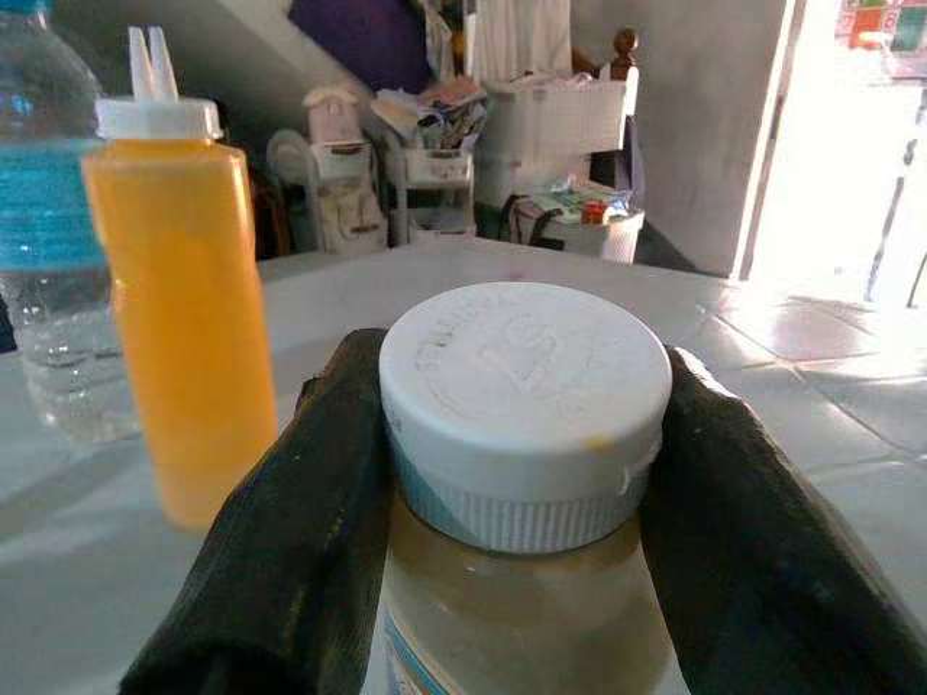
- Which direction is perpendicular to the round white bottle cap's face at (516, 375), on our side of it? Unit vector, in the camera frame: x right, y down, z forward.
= (0.02, -0.85, -0.53)
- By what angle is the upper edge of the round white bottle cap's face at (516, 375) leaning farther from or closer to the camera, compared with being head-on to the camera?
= 55° farther from the camera.
